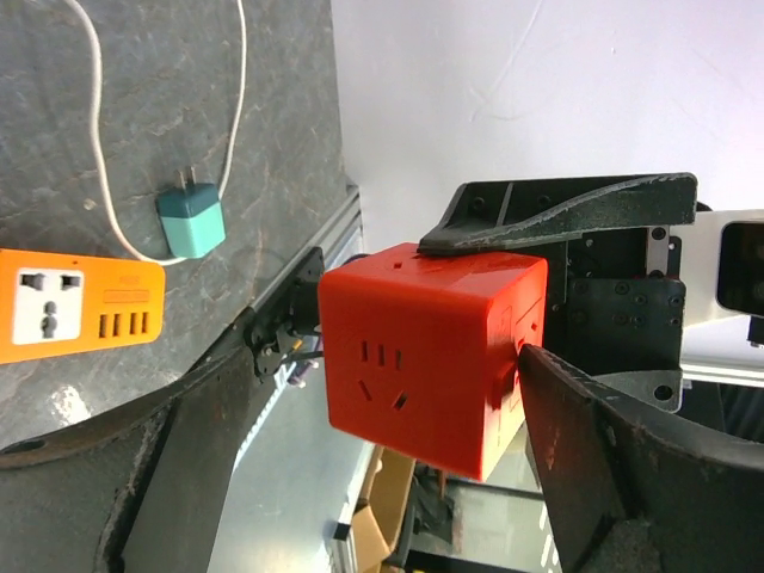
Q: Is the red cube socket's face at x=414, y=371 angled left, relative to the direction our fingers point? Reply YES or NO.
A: YES
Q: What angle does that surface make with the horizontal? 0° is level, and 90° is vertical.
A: 72°
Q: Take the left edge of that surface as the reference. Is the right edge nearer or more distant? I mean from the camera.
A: Nearer
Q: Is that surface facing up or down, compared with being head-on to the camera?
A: Down
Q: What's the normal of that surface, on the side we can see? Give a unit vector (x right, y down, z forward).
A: (-0.54, 0.25, -0.81)
